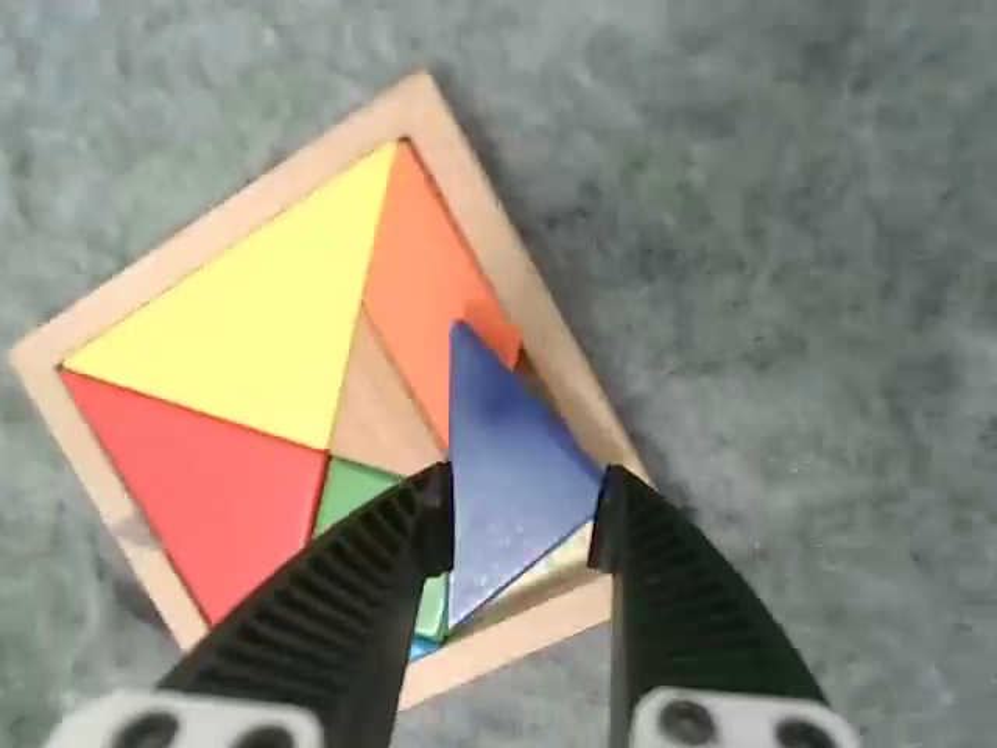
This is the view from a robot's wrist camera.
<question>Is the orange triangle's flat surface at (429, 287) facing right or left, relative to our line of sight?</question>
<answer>Left</answer>
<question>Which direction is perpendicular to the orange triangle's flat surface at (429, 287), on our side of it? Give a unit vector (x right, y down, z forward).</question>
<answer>[-0.16, 0.13, -0.98]</answer>
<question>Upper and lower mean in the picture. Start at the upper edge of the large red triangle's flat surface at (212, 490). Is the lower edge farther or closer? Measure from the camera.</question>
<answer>Farther</answer>
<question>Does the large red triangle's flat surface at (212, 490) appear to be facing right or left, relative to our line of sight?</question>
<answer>Left</answer>
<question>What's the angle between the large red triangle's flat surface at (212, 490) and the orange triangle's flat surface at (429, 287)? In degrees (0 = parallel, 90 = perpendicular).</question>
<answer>3 degrees</answer>
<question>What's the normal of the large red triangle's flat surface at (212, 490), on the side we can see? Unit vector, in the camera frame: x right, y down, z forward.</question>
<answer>[-0.21, 0.14, -0.97]</answer>
